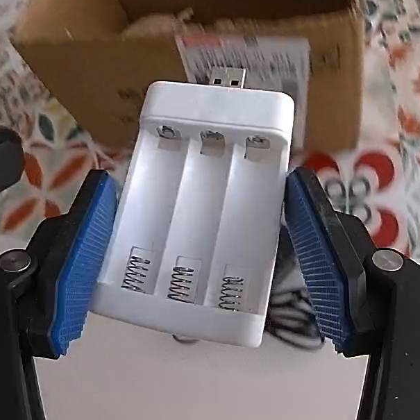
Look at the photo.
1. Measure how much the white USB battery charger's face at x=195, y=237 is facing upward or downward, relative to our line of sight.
8° up.
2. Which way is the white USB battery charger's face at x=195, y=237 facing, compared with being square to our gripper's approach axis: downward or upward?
Up.
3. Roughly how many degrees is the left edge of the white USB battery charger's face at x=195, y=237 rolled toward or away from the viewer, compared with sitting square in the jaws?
6° away.
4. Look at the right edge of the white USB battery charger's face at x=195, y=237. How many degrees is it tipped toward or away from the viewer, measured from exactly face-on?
7° toward.
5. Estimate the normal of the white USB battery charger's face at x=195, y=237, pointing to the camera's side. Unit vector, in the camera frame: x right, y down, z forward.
(-0.08, -0.20, -0.98)
